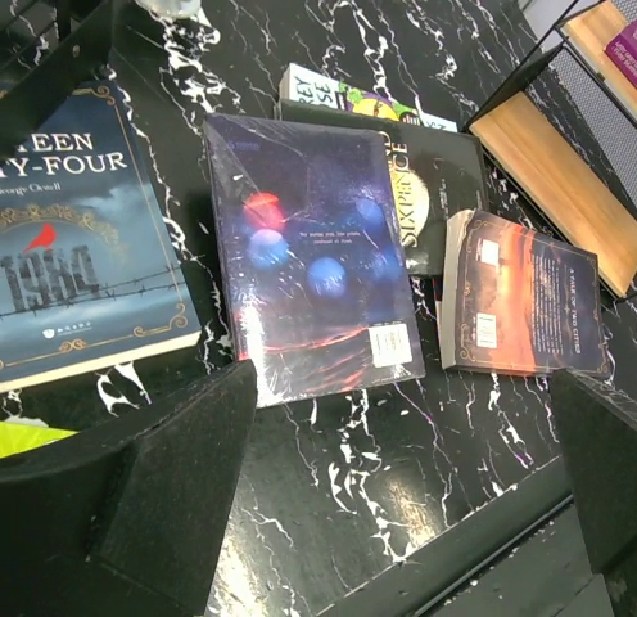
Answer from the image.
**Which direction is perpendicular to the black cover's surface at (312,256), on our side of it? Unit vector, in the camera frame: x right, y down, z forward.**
[0.36, -0.20, -0.91]

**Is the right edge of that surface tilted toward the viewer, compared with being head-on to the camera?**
No

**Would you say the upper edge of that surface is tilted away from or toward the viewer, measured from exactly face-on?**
Away

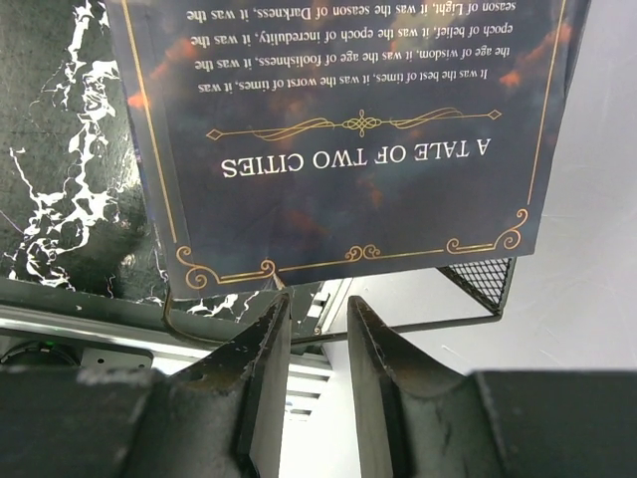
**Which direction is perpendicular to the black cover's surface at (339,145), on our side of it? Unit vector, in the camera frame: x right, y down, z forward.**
[0.16, 0.38, -0.91]

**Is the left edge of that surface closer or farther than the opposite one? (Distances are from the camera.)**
Closer

